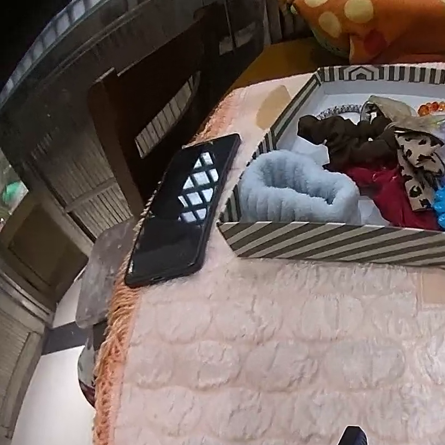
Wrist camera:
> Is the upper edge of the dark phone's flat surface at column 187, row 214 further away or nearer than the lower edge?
further away
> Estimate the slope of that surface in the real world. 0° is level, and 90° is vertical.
1°
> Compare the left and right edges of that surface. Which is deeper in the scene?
left
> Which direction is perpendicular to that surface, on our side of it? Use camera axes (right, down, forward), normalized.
x=-0.40, y=-0.64, z=-0.65
